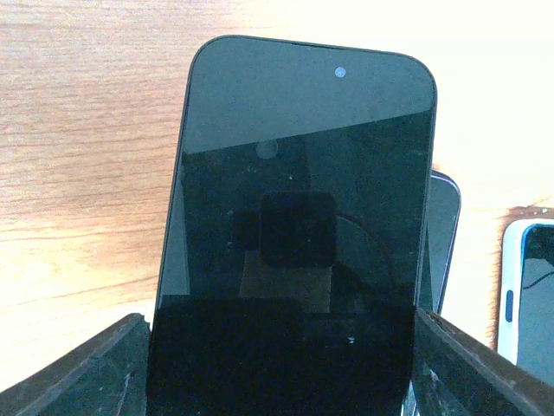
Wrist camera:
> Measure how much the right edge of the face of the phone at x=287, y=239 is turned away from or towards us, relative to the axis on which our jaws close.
Away by 1 degree
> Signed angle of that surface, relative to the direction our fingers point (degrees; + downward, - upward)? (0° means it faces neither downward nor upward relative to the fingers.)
-29
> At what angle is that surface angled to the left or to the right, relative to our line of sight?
Right by 3 degrees
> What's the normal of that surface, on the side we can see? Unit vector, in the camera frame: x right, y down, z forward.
[0.02, -0.09, -1.00]
